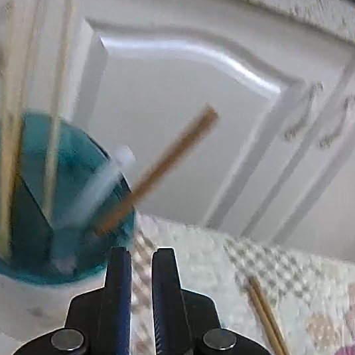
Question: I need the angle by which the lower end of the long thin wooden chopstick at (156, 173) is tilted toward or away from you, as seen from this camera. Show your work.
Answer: Ends: lower (97, 235); upper (215, 110)
Axis, upper to lower (right, down, forward): [-0.69, 0.72, 0.08]
Result: away by 7°

